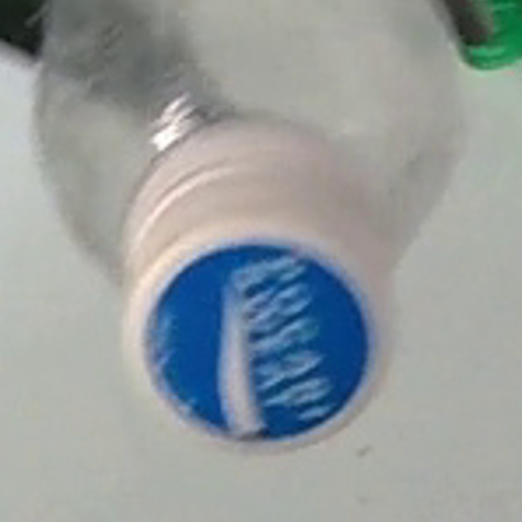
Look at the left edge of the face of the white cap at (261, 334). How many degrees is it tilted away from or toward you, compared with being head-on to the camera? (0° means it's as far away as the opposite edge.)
Toward me by 1 deg.

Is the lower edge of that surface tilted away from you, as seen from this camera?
Yes.

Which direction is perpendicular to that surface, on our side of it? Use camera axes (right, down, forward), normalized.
x=0.02, y=0.40, z=-0.92

